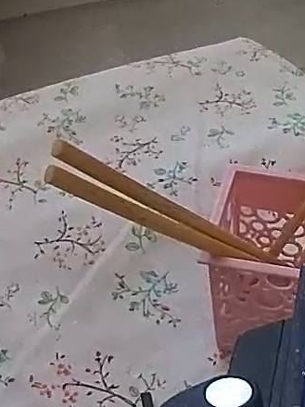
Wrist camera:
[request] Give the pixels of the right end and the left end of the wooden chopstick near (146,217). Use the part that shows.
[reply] (249,261) and (45,170)
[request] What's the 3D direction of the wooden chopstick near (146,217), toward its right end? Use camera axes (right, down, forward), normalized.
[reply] x=0.65, y=0.30, z=0.70
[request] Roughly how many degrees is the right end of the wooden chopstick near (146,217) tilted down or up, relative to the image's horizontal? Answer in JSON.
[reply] {"direction": "down", "degrees": 24}
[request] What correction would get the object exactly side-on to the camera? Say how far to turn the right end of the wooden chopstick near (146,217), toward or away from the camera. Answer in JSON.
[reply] {"turn": "toward", "degrees": 46}
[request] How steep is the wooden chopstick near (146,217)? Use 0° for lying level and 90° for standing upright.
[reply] 50°
